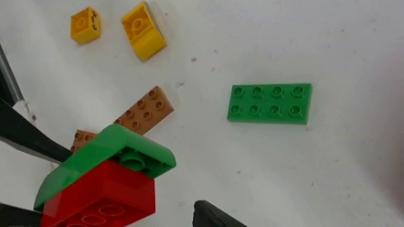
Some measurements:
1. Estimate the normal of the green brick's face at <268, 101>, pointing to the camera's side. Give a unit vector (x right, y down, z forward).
x=-0.39, y=-0.29, z=-0.88
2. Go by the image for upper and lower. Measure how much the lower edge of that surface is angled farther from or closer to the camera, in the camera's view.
closer by 19°
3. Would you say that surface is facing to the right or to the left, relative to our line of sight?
left
